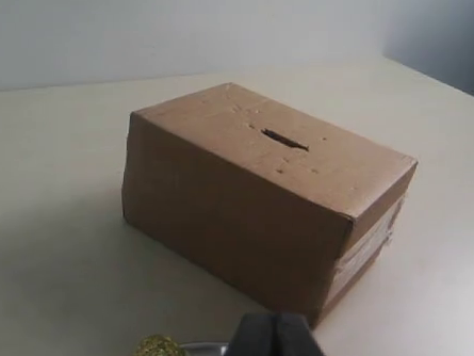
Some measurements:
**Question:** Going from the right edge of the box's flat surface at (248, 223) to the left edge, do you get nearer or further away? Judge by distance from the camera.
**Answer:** further away

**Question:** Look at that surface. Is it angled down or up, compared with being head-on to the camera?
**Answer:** down

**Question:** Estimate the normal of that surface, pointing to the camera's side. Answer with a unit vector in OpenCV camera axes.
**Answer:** [-0.58, 0.32, -0.74]

